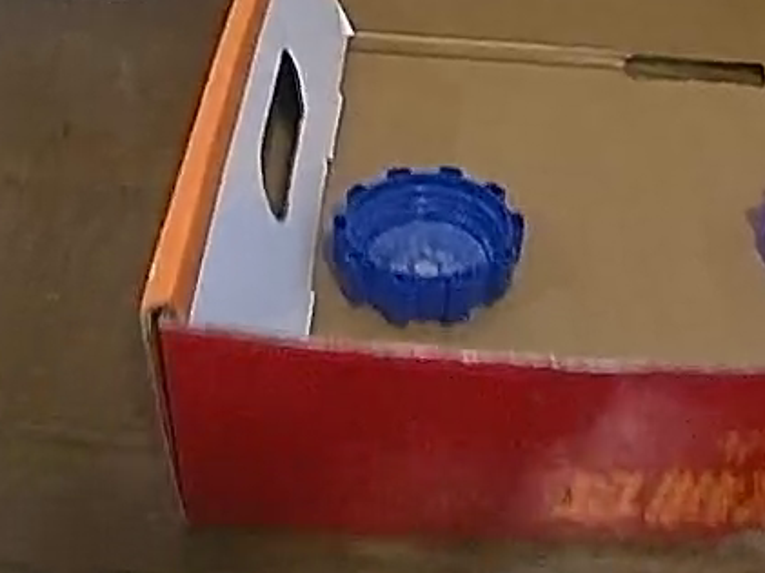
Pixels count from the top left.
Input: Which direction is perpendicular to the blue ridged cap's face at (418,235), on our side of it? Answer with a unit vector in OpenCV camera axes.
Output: (0.04, -0.63, -0.78)
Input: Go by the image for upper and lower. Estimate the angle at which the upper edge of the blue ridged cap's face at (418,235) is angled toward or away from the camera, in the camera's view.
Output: away by 42 degrees
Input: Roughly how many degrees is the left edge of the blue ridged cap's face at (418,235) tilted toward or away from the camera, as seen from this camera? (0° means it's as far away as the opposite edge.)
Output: toward by 5 degrees
